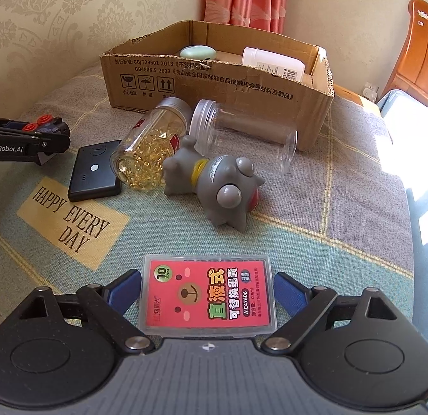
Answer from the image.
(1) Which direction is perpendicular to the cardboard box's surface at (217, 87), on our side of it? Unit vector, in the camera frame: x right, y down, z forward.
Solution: (-0.32, 0.76, -0.56)
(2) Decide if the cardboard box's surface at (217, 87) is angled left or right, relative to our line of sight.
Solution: Left
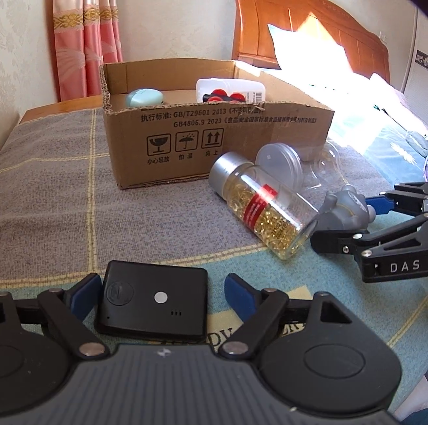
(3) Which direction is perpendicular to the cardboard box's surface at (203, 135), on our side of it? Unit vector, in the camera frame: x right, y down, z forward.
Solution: (0.39, 0.70, -0.60)
